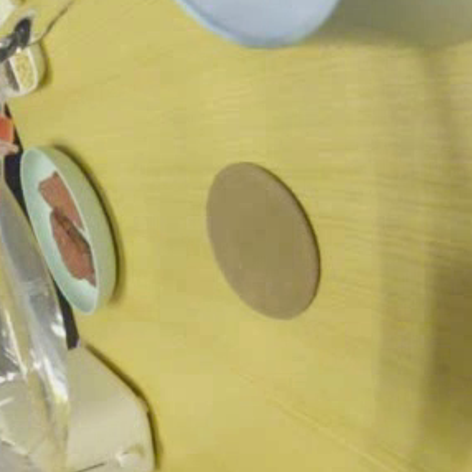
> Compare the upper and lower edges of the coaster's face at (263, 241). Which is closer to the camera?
upper
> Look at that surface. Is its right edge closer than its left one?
yep
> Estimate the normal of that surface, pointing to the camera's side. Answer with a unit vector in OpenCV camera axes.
[-0.75, 0.29, -0.59]
